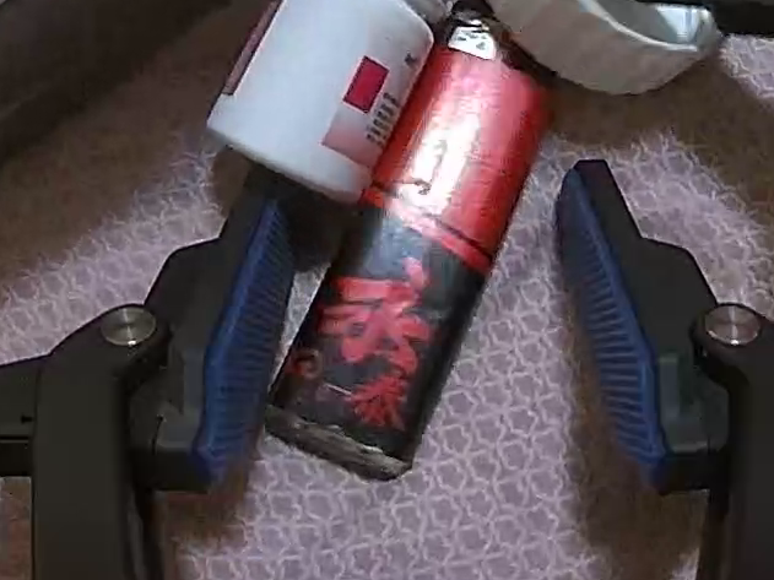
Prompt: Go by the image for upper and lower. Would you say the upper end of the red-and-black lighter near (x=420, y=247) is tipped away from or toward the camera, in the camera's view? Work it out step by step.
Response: Ends: upper (x=510, y=29); lower (x=325, y=461)
Axis, lower to upper (right, down, forward): x=0.39, y=-0.91, z=0.09
Result: Away

